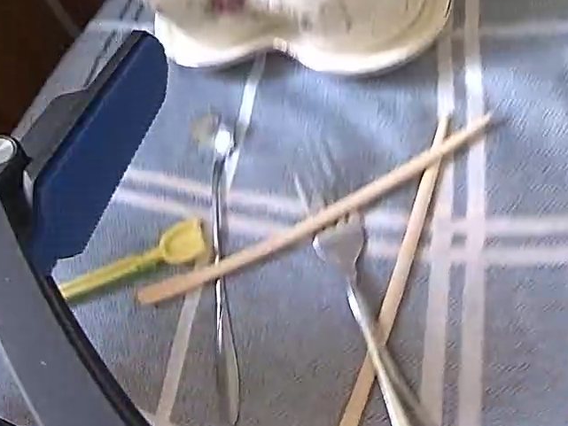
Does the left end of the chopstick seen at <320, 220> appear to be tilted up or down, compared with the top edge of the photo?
down
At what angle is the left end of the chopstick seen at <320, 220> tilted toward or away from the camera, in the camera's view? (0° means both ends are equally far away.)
5° away
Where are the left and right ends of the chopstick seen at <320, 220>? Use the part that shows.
<138, 301> and <493, 116>
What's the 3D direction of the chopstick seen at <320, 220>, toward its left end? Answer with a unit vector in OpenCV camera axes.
(-0.87, 0.48, 0.13)
